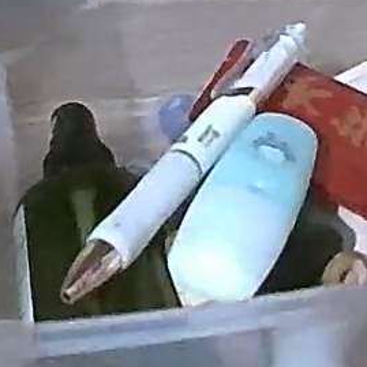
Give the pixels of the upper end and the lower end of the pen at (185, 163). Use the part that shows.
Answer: (303, 23) and (65, 301)
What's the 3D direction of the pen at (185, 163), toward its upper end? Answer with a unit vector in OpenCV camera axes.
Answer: (0.45, -0.54, 0.71)
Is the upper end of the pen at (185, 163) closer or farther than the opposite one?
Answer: Farther
